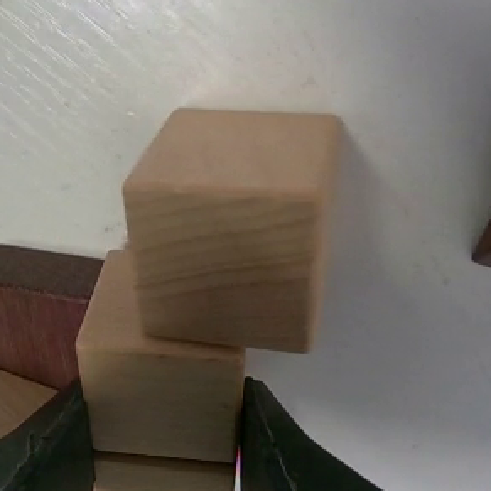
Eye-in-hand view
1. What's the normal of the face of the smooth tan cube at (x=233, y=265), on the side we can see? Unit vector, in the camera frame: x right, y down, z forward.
x=-0.18, y=0.58, z=-0.80
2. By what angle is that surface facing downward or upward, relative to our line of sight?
38 degrees down
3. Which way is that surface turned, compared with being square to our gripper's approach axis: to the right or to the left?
left
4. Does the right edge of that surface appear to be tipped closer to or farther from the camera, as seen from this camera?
closer
